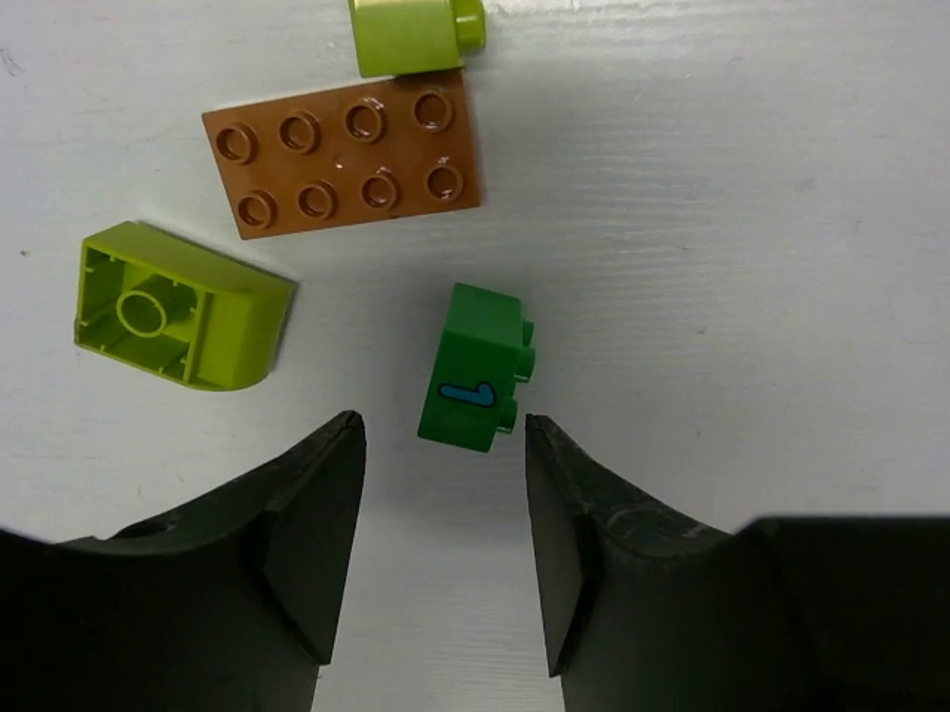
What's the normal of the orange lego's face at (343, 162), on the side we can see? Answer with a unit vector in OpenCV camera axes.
[-0.05, 0.47, -0.88]
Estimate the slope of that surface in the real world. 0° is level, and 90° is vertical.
2°
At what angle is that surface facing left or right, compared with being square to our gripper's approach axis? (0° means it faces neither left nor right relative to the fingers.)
left by 4°
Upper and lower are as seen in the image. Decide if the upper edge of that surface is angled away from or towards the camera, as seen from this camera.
towards
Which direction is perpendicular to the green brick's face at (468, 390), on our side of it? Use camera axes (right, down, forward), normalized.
[-0.06, 0.43, -0.90]
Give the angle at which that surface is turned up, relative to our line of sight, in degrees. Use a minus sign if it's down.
-29
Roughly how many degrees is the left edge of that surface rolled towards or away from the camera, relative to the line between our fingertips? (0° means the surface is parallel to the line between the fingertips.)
away by 4°
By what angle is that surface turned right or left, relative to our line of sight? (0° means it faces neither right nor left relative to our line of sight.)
left by 4°
